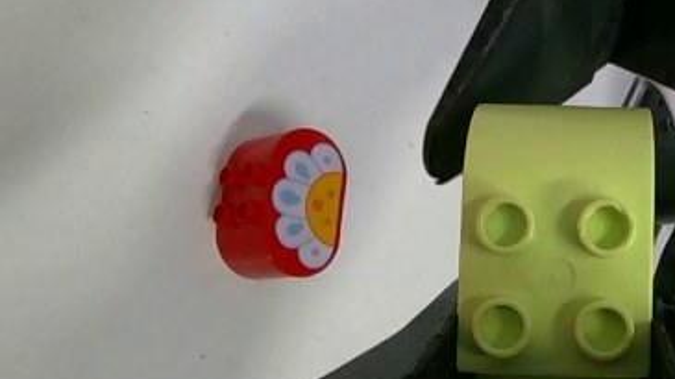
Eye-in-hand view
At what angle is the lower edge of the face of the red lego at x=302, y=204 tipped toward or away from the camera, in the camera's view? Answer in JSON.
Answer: {"direction": "toward", "degrees": 7}
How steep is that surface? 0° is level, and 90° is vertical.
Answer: 1 deg
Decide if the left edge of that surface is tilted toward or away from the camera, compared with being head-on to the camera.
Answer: toward
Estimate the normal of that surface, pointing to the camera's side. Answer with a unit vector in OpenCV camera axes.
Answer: [0.61, -0.11, -0.78]
